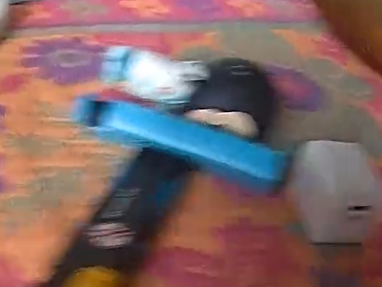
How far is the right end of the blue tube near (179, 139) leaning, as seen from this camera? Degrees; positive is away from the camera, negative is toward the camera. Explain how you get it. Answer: Ends: right (285, 176); left (72, 107)
Axis, left to right (right, down, forward): [0.94, 0.30, -0.17]
Result: -12
